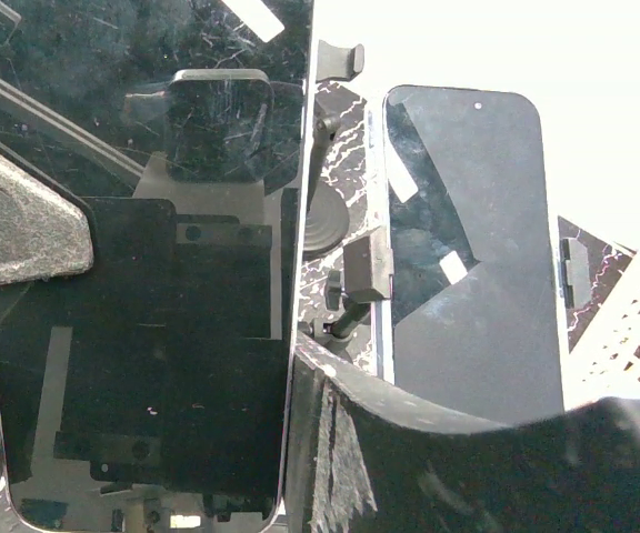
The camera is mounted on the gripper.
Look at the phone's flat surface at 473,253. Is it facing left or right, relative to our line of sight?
right
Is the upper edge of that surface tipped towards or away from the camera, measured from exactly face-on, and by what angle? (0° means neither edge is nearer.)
12° away
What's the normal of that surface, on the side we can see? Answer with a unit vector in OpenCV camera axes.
x=0.39, y=-0.14, z=-0.91
